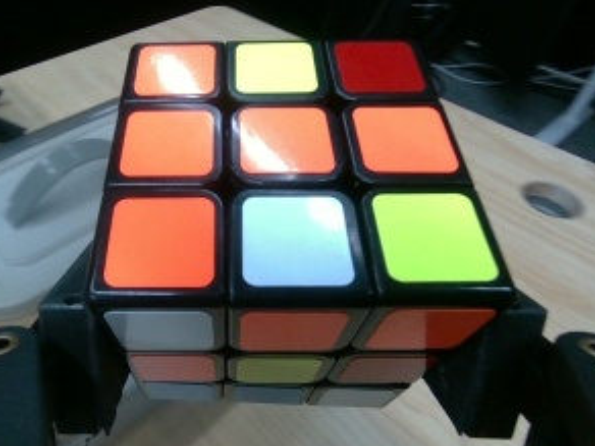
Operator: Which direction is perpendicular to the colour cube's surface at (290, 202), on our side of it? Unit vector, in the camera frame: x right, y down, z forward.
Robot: [0.13, -0.53, -0.84]
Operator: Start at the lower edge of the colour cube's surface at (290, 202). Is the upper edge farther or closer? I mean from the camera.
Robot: Farther
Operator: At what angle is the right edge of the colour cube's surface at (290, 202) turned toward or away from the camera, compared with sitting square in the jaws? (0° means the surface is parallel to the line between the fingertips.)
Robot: 1 degree toward the camera
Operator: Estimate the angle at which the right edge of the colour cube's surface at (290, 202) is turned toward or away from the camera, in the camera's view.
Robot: 8 degrees away from the camera
